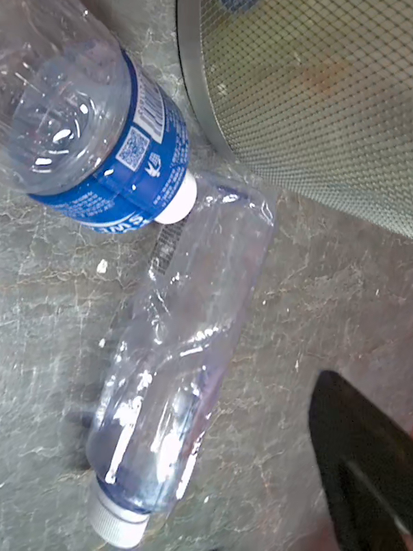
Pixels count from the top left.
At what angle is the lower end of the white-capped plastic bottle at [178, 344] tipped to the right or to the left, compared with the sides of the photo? Left by 19 deg
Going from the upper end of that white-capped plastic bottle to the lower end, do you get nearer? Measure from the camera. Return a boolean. False
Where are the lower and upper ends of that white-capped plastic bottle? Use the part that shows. [109, 543] and [234, 181]
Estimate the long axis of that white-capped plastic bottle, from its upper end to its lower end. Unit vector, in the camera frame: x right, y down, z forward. x=-0.37, y=0.92, z=0.11
